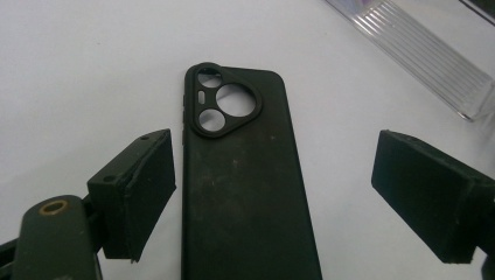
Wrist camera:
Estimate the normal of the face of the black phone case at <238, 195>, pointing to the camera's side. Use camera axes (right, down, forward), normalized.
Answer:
x=0.23, y=-0.43, z=-0.87
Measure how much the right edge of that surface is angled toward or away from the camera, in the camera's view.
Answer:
12 deg away from the camera
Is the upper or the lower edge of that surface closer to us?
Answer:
The lower edge
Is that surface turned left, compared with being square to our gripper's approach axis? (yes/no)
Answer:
No
